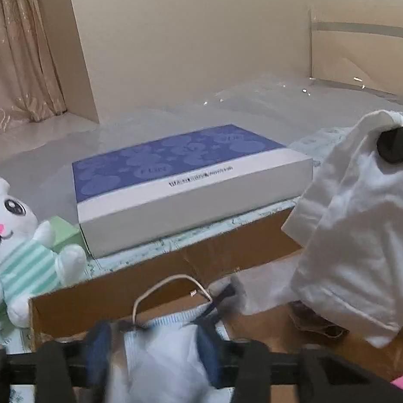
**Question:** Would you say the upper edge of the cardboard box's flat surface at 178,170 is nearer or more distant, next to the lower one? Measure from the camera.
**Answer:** More distant.

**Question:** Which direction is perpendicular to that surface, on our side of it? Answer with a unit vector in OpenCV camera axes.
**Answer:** (-0.10, -0.88, -0.47)

